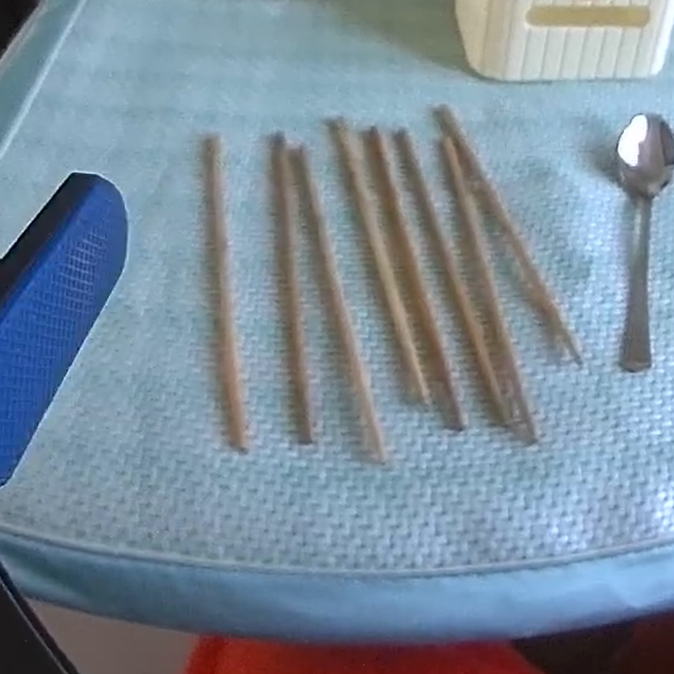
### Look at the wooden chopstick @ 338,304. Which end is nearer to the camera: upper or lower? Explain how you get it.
Ends: lower 383,462; upper 298,144
Axis, upper to lower (right, down, forward): [0.19, 0.78, -0.60]
Result: The lower end.

